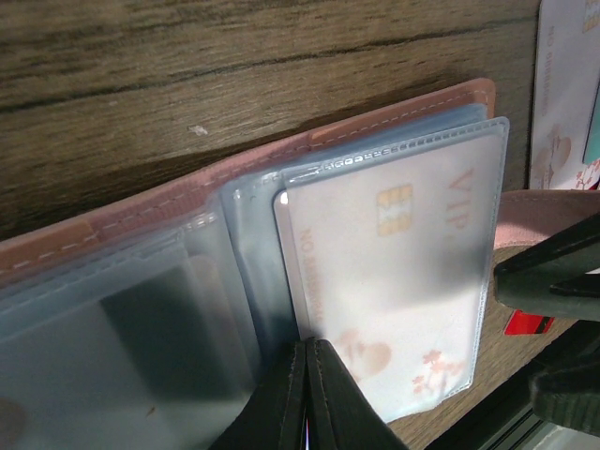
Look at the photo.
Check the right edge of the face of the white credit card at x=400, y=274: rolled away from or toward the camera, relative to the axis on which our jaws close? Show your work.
Normal (right, down, forward): [0.33, 0.42, -0.85]
Line between the fingertips: [1.00, -0.01, -0.02]
Result: away from the camera
